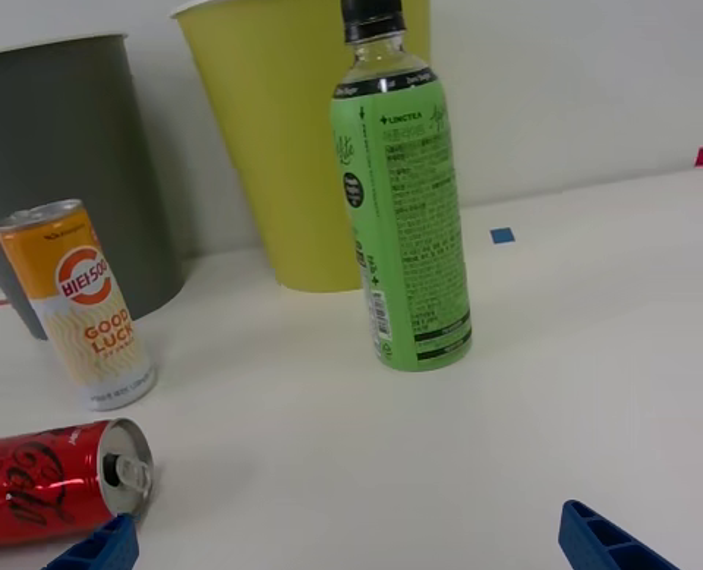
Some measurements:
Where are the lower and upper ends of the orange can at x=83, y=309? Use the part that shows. x=127, y=403 and x=34, y=207
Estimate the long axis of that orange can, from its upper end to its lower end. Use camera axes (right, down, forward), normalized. (0.21, 0.91, 0.36)
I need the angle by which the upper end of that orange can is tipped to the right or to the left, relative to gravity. 0 deg.
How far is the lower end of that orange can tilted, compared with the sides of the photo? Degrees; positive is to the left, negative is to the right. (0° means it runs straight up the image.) -25
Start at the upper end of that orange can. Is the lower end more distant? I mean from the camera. Yes.
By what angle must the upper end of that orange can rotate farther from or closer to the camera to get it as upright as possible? Turn it closer to the camera by 1 deg.
